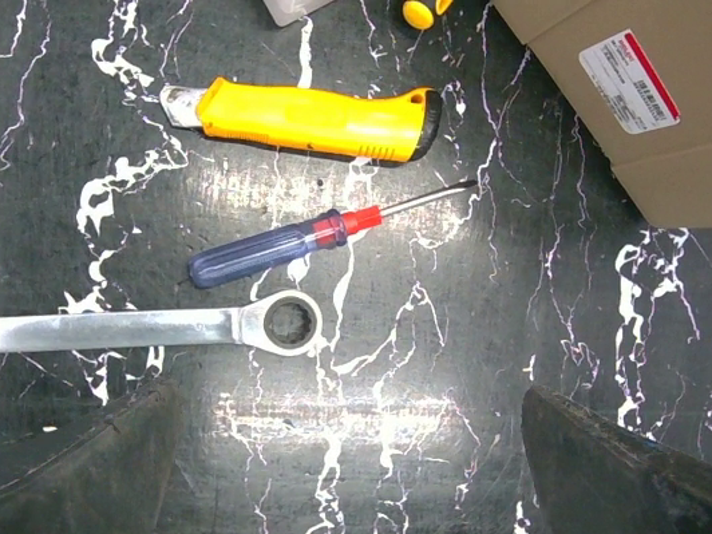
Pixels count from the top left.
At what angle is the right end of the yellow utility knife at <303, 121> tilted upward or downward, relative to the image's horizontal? down by 7°
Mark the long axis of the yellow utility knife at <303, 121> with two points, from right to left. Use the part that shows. <439, 137> and <161, 104>
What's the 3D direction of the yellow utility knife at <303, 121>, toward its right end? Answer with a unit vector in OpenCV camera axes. [0.98, 0.07, 0.20]
